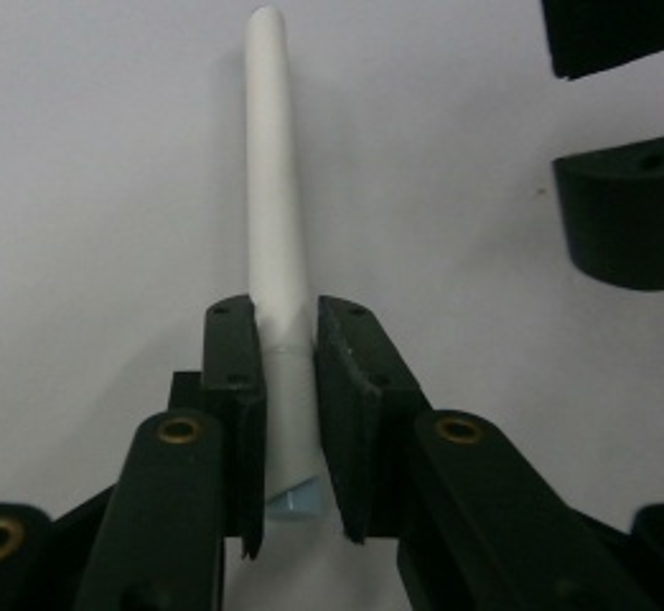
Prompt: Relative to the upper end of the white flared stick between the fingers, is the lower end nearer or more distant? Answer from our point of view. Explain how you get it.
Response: Ends: lower <297, 518>; upper <260, 8>
Axis, upper to lower (right, down, forward): [0.11, 0.84, -0.52]
Result: nearer

